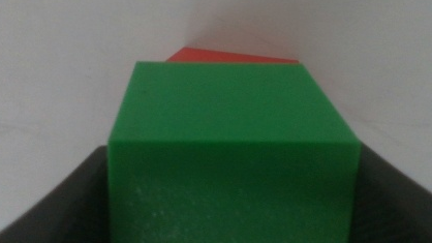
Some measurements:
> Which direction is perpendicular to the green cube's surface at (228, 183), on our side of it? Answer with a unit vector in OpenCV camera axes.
(0.08, 0.28, -0.95)
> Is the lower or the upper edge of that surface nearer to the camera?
the upper edge
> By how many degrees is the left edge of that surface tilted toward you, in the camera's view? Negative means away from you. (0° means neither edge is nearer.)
7
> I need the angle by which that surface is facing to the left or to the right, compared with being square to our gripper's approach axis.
5° to the right
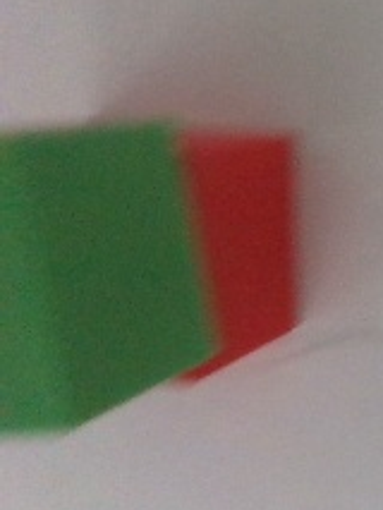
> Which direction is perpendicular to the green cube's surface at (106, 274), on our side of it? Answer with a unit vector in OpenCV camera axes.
(0.88, -0.16, -0.45)
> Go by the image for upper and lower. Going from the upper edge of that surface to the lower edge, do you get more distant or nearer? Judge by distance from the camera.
nearer
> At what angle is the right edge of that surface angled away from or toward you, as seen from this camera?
59° away from me
